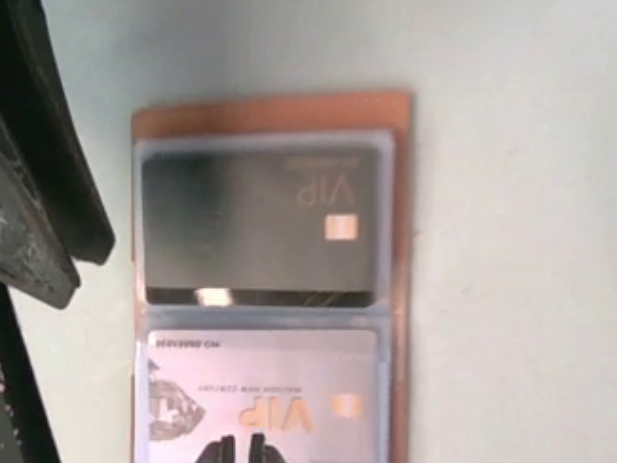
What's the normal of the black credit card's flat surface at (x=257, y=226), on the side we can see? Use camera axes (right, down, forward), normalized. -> x=-0.23, y=-0.05, z=-0.97
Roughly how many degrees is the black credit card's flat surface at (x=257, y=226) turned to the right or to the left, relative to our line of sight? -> 17 degrees left
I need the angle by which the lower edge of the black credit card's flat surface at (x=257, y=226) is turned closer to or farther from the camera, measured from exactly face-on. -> 3 degrees closer
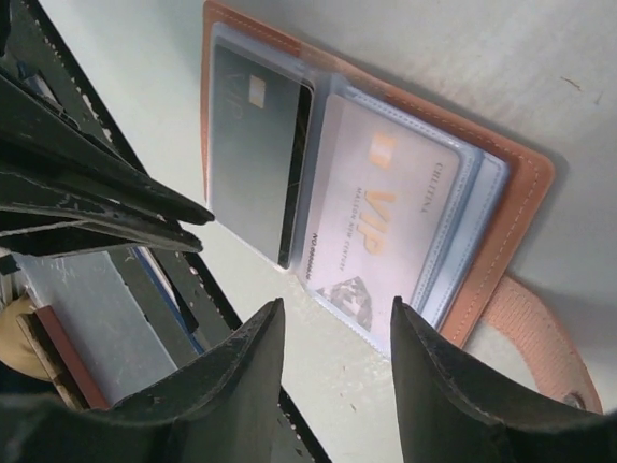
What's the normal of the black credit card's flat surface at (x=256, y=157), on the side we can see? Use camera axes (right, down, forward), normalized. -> x=-0.68, y=0.34, z=-0.65
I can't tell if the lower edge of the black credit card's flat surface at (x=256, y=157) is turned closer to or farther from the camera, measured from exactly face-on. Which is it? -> farther
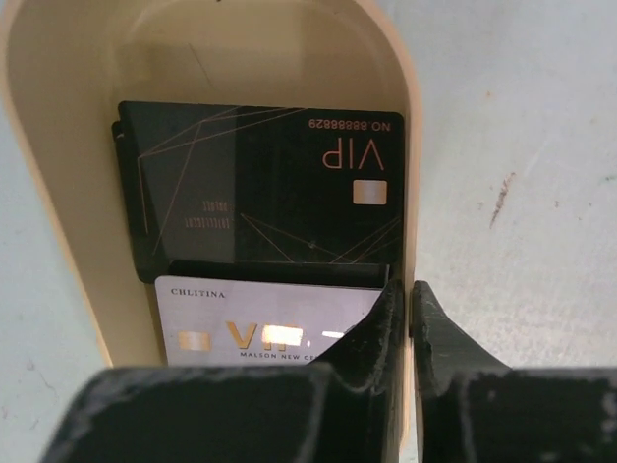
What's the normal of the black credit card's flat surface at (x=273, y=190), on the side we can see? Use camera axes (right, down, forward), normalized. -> x=-0.24, y=0.26, z=-0.94
